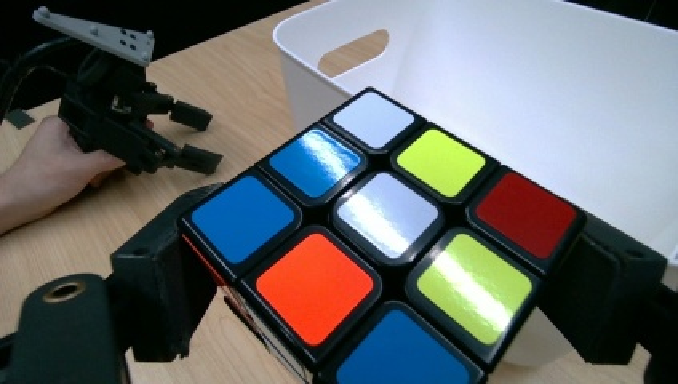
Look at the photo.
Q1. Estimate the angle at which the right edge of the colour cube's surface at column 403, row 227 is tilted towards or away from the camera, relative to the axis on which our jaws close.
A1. 0°

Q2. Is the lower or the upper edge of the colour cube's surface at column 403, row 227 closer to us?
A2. lower

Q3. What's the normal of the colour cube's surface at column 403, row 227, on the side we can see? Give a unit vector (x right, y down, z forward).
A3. (0.01, -0.55, -0.84)

